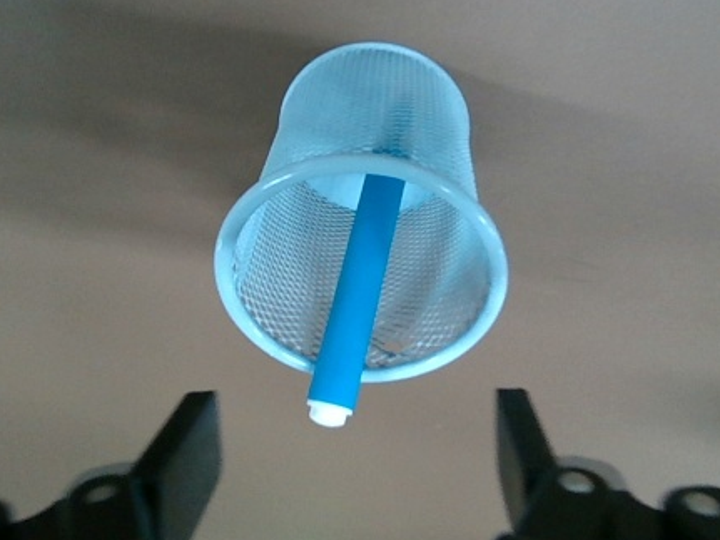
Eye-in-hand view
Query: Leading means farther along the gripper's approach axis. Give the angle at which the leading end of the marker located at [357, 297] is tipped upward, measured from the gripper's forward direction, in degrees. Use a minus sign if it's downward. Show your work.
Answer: Ends: upper [387, 175]; lower [326, 427]
Axis, lower to upper (right, down, forward): [0.23, -0.95, 0.20]
Fingers: [0.05, -0.25, 0.97]
Result: 63
